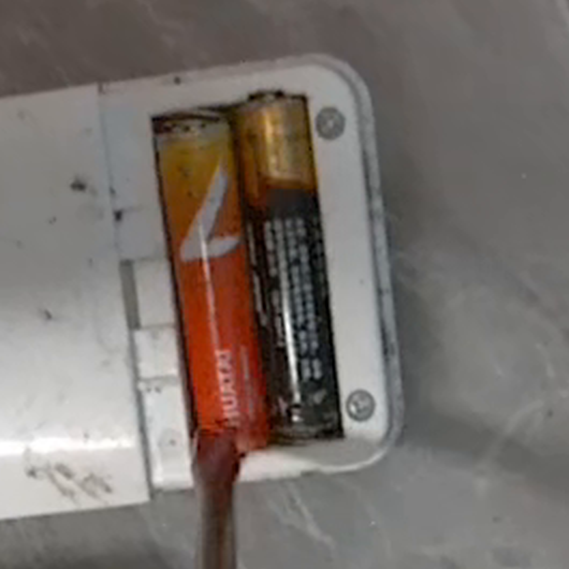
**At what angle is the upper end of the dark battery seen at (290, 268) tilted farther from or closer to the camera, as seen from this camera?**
Farther by 3 degrees.

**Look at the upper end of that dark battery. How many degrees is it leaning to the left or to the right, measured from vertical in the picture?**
Left by 6 degrees.

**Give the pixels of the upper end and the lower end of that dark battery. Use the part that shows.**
(272, 91) and (308, 442)

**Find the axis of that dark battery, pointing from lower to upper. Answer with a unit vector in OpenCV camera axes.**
(-0.11, -0.99, 0.04)

